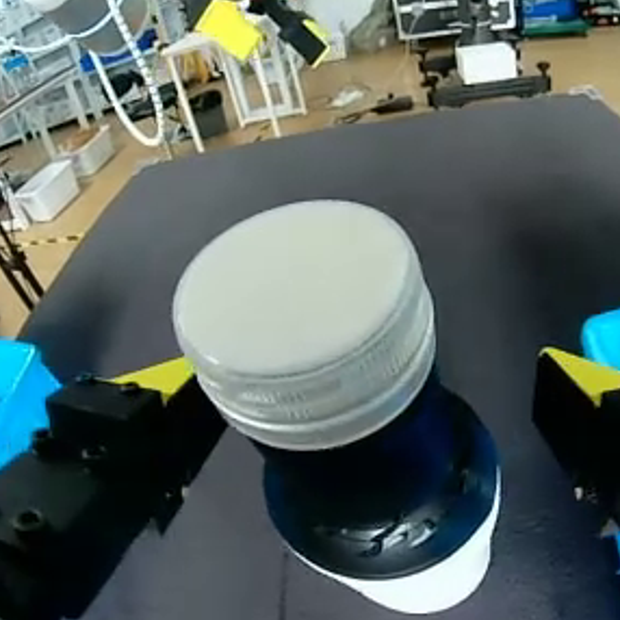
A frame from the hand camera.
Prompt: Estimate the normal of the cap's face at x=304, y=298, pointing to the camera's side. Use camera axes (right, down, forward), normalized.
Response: (-0.29, -0.62, -0.73)

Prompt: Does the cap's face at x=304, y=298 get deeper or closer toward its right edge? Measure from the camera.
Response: closer

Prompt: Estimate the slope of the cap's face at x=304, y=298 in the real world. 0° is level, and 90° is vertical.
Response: 5 degrees

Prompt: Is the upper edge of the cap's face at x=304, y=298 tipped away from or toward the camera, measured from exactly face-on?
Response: away from the camera

